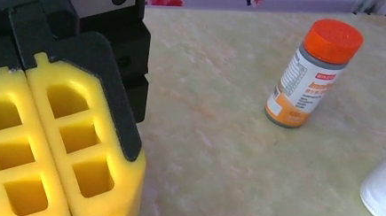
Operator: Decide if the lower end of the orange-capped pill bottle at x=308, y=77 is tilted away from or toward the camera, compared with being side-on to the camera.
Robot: away
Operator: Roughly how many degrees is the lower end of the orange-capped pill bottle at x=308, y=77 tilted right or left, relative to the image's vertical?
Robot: left by 35°
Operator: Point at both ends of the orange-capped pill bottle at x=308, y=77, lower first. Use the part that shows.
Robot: x=276, y=123 and x=346, y=23
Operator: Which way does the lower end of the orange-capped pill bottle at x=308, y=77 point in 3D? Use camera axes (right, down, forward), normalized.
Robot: (-0.30, 0.76, 0.58)
